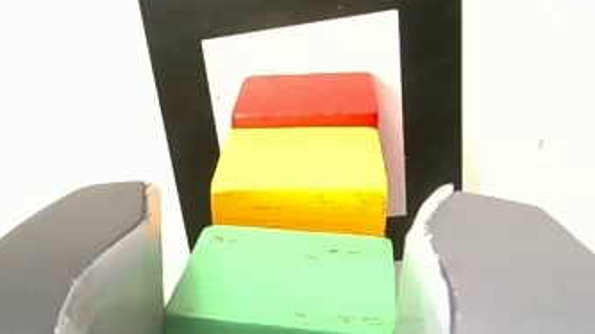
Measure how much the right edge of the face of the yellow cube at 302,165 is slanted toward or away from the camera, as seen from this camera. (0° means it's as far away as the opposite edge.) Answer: 2° toward
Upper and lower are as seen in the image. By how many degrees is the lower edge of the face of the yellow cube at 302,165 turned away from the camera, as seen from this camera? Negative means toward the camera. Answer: -67
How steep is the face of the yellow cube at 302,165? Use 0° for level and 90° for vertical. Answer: 89°
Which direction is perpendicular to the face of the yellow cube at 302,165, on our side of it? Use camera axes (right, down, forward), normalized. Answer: x=-0.02, y=-0.92, z=-0.40
